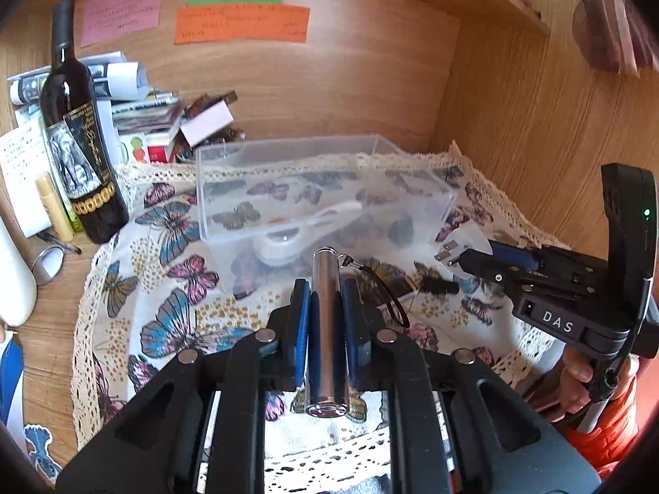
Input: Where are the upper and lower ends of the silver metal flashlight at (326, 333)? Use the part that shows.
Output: (325, 247) and (328, 417)
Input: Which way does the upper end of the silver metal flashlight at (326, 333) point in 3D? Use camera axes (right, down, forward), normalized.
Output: [-0.02, -0.63, 0.78]
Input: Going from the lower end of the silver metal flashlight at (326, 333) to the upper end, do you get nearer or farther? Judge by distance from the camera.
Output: Farther
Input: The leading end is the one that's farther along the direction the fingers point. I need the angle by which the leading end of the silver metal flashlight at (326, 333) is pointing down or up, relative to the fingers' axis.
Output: 18° up
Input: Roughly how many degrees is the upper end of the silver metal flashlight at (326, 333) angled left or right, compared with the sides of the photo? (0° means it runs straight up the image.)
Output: 1° left
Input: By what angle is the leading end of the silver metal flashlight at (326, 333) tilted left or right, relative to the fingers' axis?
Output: 0°
